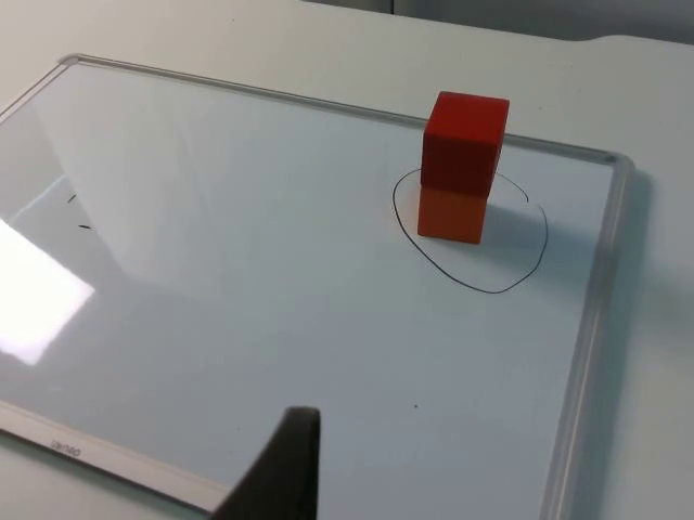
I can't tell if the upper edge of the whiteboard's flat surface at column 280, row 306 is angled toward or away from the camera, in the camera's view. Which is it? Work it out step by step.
Normal (right, down, forward): x=-0.05, y=-0.68, z=-0.73
Result: away from the camera

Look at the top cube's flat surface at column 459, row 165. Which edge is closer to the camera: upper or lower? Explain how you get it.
Normal (right, down, forward): x=-0.26, y=0.73, z=-0.63
Result: the upper edge

